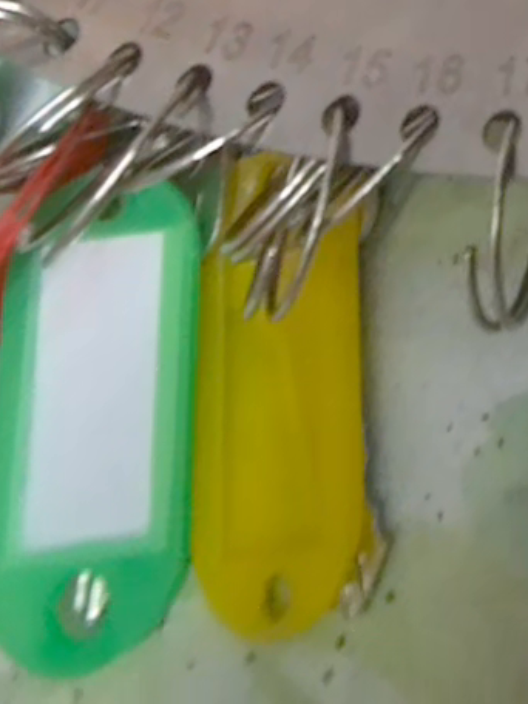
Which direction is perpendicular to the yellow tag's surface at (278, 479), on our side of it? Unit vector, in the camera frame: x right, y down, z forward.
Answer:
[-0.55, 0.05, -0.83]
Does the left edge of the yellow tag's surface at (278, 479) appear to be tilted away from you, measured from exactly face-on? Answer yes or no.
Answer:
Yes
